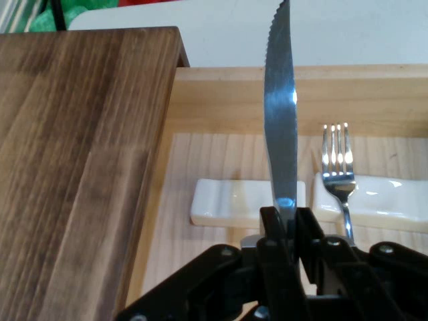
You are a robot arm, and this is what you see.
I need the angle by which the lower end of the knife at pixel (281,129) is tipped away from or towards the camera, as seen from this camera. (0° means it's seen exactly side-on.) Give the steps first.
Ends: lower (287,252); upper (276,1)
Axis, upper to lower (right, down, forward): (0.06, 1.00, 0.08)
Result: 1 degree away
